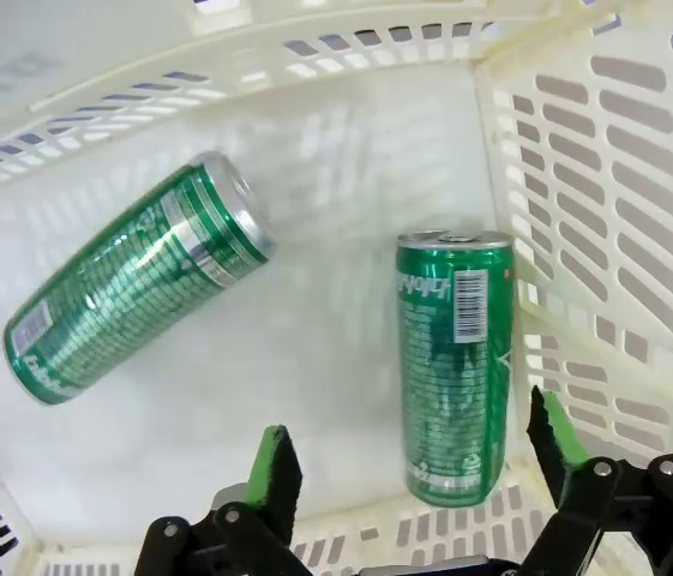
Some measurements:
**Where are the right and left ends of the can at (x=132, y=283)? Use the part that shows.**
(x=250, y=190) and (x=23, y=386)

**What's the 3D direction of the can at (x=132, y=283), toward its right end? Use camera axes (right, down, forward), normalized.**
(0.83, -0.56, -0.09)

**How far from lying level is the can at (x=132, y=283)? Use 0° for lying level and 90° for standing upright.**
1°

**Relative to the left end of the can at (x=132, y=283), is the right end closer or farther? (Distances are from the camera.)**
closer

